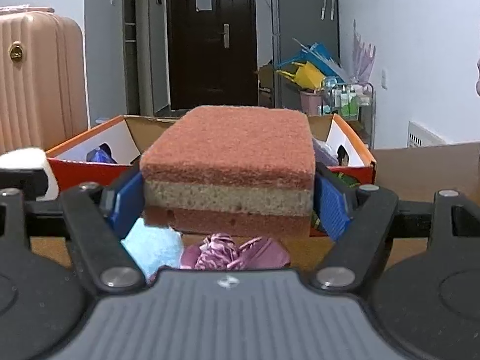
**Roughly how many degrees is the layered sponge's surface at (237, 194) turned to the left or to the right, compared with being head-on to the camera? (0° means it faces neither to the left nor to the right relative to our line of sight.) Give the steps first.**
Normal (right, down, forward): x=-0.06, y=0.42, z=-0.91
Result: 4 deg left.

